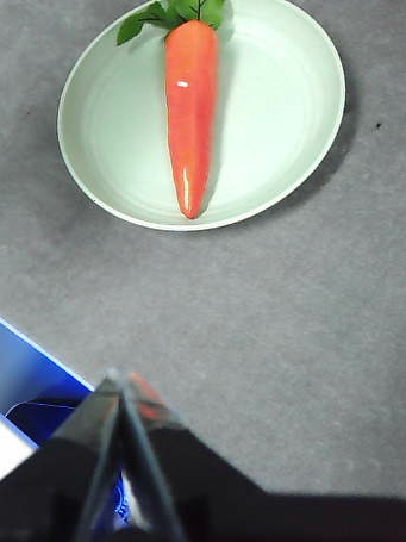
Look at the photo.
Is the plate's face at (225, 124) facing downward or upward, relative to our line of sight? Up.
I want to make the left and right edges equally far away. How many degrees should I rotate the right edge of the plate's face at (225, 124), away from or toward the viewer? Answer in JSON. {"turn": "away", "degrees": 7}
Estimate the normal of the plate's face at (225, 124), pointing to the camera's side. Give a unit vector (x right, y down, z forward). [-0.12, -0.38, -0.92]
